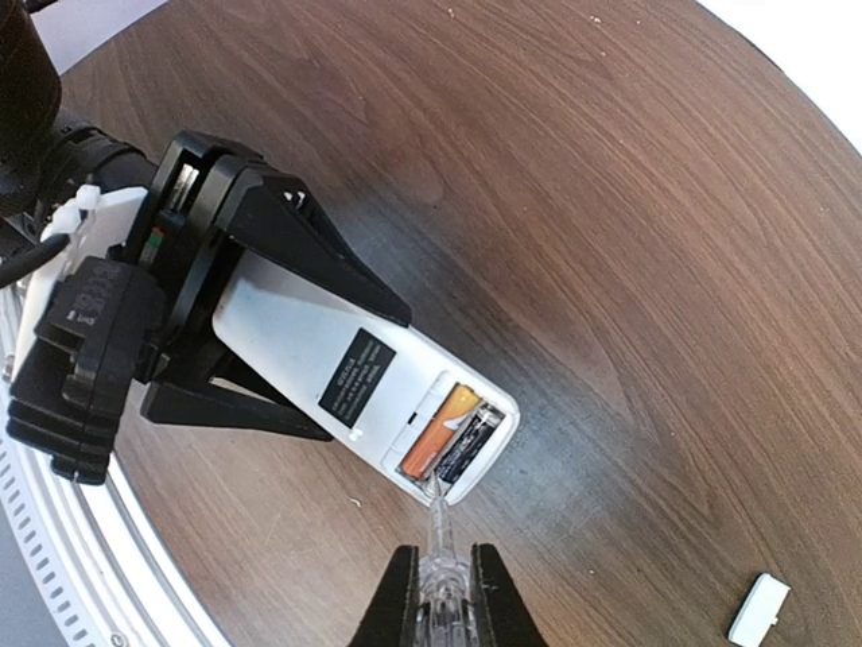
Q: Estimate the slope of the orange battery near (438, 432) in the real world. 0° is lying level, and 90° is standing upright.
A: 24°
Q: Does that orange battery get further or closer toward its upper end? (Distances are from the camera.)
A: closer
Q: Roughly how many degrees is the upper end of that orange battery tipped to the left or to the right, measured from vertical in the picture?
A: 35° right
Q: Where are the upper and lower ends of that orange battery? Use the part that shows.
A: (469, 388) and (407, 476)
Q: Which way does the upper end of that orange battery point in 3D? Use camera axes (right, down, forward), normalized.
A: x=0.53, y=-0.83, z=-0.18
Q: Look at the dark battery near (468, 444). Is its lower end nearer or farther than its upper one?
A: farther
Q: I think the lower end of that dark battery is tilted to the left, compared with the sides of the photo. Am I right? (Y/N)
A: Y
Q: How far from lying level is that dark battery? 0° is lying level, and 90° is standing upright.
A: 22°
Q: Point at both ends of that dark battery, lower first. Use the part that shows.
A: (442, 480) and (495, 407)
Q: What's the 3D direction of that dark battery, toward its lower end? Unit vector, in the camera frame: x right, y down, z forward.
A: x=-0.54, y=0.83, z=0.14
